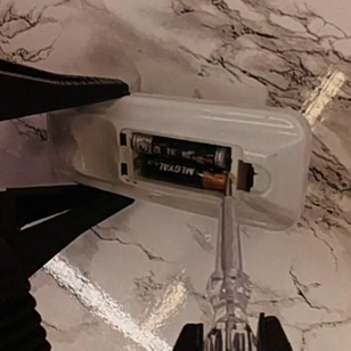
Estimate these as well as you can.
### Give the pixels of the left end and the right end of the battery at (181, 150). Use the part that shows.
(130, 140) and (231, 159)

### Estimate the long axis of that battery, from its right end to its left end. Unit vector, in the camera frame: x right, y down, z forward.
[-0.89, -0.19, 0.41]

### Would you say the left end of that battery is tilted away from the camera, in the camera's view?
yes

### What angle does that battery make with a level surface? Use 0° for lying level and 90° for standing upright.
15 deg

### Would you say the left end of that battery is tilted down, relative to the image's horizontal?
no

